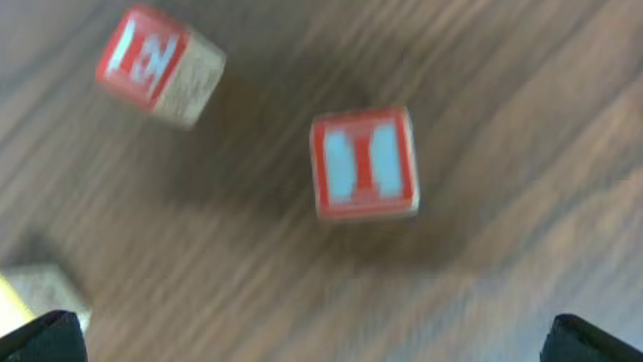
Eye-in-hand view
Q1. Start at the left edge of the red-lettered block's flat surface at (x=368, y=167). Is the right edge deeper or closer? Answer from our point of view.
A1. Closer.

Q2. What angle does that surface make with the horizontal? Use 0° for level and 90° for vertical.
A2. 4 degrees.

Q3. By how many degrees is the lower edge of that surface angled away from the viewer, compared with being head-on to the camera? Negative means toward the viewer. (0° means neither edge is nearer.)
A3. -3

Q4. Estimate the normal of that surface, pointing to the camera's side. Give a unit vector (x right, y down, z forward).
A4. x=-0.24, y=-0.02, z=-0.97

